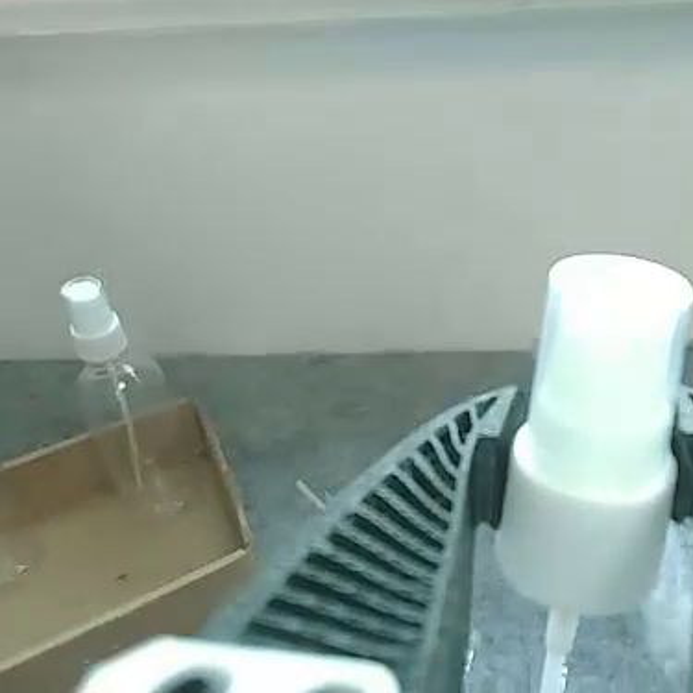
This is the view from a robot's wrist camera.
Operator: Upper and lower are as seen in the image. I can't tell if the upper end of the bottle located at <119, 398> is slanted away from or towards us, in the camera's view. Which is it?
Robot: towards us
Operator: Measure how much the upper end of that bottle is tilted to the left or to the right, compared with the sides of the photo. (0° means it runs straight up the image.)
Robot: 16 degrees to the left
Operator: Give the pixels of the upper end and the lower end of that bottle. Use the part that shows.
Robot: <84, 275> and <154, 520>
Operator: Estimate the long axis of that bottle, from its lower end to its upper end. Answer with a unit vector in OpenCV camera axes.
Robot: (-0.07, -0.76, -0.65)
